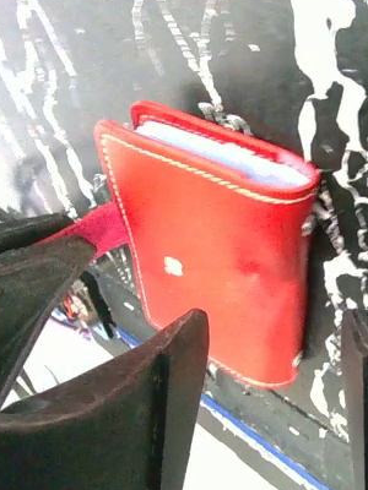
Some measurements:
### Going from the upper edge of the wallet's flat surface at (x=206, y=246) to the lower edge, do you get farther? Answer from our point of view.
Yep.

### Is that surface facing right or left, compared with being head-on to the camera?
Left.

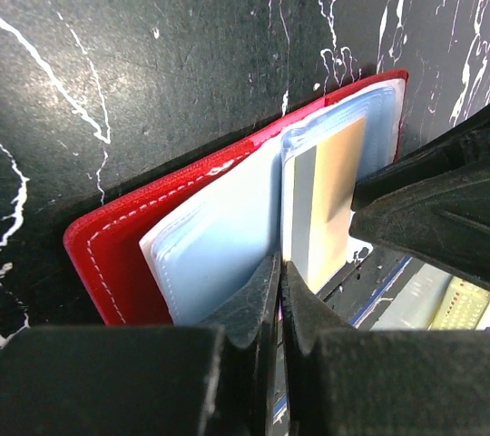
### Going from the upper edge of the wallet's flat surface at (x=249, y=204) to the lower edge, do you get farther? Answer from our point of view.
Yep.

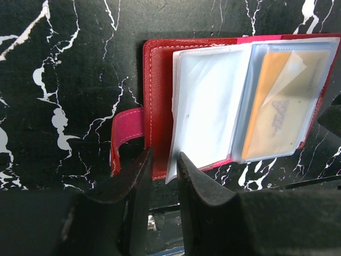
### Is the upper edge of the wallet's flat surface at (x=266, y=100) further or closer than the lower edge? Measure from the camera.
Closer.

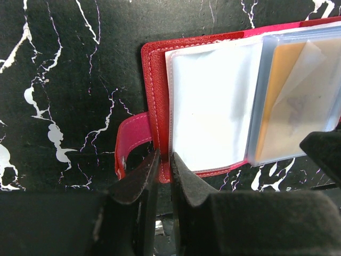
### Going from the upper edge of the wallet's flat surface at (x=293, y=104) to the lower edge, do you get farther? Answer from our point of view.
Yep.

